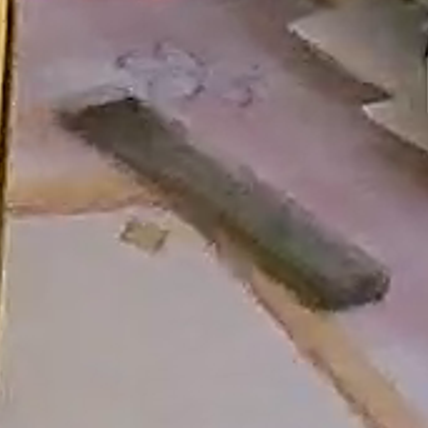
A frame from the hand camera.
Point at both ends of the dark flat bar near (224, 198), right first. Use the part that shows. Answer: (374, 310) and (70, 92)
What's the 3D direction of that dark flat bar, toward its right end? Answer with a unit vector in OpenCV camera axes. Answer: [0.61, 0.44, -0.66]
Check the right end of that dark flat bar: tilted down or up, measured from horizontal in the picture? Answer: down
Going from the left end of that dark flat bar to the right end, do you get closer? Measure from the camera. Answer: yes
